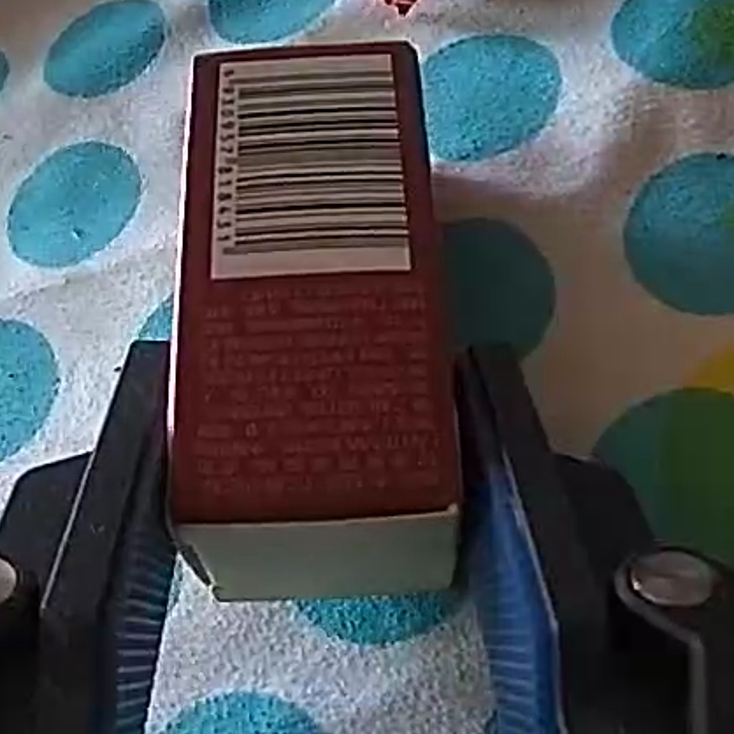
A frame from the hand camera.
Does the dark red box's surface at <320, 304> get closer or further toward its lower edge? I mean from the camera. closer
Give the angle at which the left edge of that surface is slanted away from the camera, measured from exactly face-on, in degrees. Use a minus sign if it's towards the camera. 2
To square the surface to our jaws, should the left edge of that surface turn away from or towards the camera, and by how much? turn it 2 degrees towards the camera
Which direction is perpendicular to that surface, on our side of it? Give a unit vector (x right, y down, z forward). x=0.00, y=-0.44, z=-0.90
